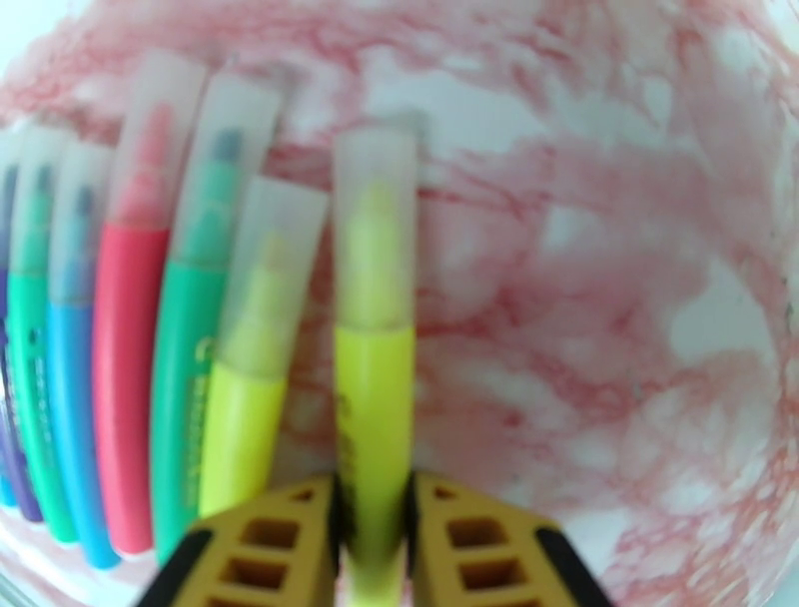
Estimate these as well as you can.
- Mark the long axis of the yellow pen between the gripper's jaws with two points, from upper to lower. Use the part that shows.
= (x=375, y=126) and (x=374, y=606)
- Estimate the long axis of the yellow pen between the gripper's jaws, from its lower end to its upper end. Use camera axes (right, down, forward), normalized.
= (0.01, -1.00, -0.09)
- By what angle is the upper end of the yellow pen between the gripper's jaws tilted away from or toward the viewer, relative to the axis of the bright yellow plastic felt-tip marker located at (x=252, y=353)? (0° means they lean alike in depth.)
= 1 degree toward
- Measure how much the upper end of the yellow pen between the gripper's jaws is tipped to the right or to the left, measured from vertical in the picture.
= 0 degrees
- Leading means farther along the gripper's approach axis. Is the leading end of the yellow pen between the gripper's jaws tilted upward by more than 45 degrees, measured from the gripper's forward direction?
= yes
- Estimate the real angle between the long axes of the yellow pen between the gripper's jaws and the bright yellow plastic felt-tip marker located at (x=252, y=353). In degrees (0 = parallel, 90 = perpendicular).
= 13 degrees
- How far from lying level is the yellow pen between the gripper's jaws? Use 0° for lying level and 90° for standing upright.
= 6 degrees
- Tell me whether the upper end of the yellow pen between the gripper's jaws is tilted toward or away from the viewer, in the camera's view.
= toward
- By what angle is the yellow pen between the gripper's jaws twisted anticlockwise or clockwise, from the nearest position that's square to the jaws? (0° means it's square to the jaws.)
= 1 degree clockwise
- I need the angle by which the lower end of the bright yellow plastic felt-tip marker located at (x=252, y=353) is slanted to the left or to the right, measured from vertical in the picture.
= 10 degrees left
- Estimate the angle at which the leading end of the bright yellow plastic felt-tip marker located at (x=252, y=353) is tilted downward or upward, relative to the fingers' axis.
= 65 degrees up
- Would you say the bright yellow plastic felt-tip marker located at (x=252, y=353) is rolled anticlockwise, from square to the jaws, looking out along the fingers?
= no
